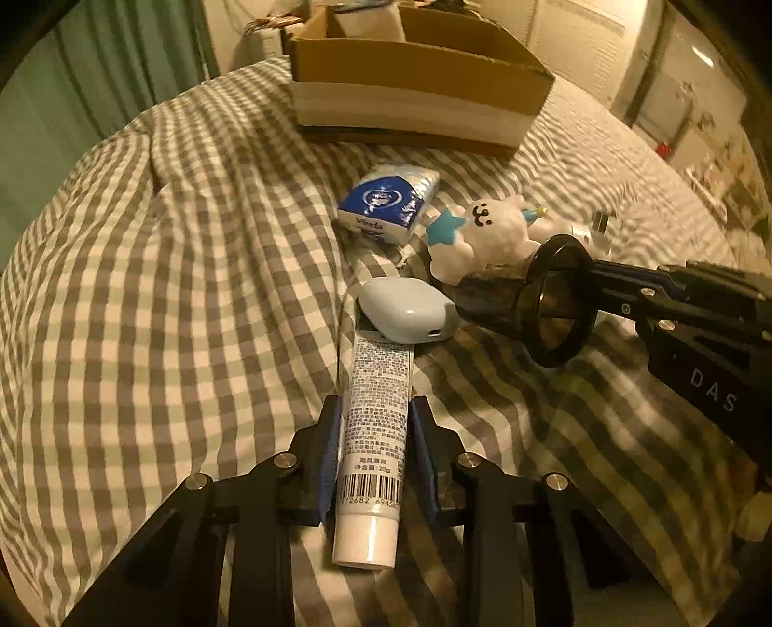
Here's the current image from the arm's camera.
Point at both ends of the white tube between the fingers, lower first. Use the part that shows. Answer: x=360, y=567 and x=386, y=333
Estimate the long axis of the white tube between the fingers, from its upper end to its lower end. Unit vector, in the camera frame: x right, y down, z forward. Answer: x=-0.08, y=0.77, z=-0.63
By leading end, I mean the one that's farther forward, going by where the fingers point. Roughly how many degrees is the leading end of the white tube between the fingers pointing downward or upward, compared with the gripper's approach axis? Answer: 37° up
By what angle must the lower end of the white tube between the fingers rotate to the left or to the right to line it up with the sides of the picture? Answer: turn it 6° right
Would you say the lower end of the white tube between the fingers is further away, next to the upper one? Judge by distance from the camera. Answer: no
